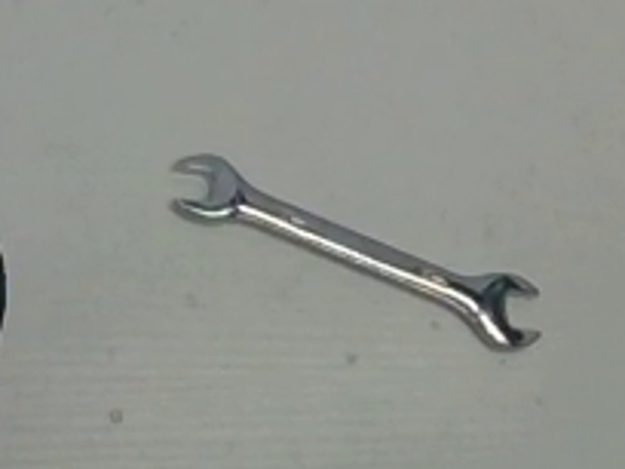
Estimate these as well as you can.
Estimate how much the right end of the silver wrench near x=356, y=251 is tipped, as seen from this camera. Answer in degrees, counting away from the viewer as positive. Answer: 14
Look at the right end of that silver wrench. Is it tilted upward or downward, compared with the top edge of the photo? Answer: Downward
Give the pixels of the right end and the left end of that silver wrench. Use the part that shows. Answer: x=542, y=327 and x=171, y=174
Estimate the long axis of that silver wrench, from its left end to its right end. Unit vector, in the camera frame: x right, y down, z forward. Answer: [0.91, 0.38, 0.20]
